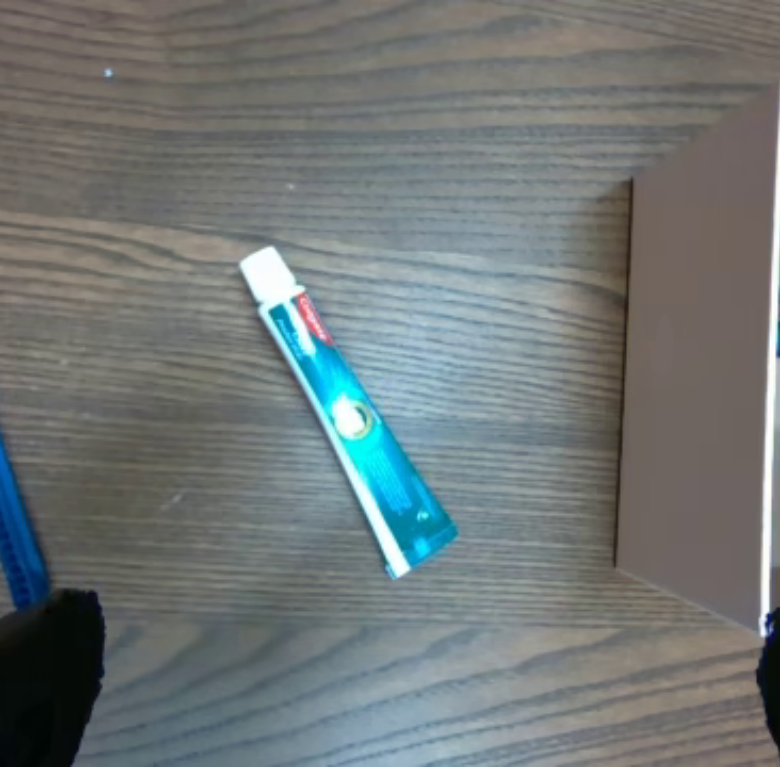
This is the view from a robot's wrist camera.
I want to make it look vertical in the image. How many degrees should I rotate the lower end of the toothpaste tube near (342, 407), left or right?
turn it left by 29°

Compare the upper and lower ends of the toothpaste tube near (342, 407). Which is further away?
the lower end

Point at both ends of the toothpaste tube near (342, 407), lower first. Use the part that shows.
(426, 560) and (257, 252)

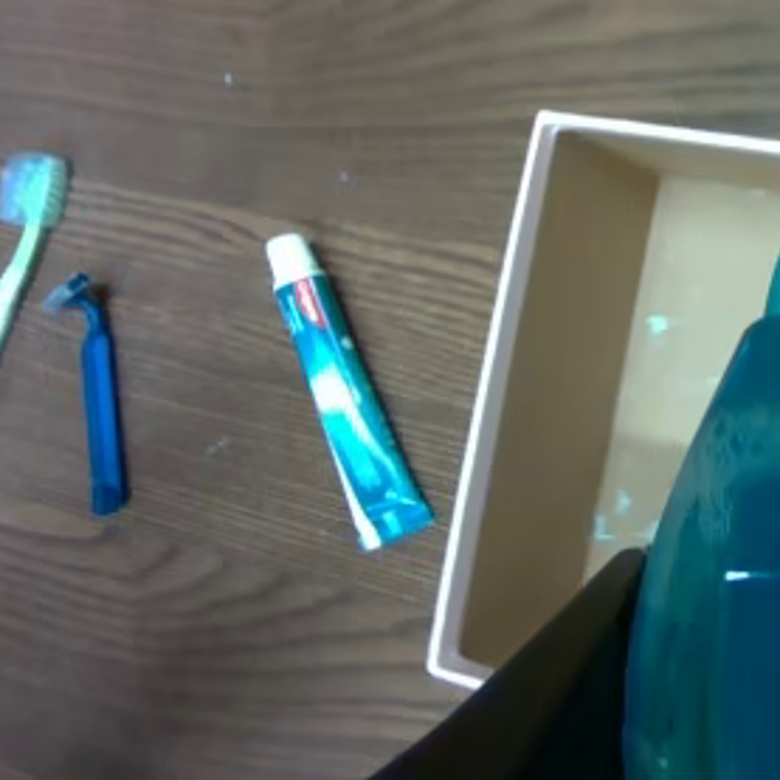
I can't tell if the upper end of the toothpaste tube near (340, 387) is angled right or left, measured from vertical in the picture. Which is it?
left

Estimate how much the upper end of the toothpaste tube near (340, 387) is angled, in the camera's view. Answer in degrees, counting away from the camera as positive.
8

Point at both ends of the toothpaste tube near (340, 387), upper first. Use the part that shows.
(282, 235) and (398, 537)

